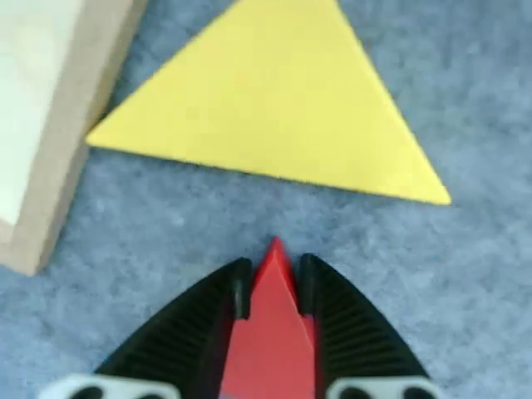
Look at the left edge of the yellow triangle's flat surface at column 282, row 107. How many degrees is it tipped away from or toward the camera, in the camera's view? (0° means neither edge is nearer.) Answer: 4 deg away from the camera.
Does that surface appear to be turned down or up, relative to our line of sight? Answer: Down.
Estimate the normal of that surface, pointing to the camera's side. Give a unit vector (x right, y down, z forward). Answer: x=-0.11, y=0.49, z=-0.86
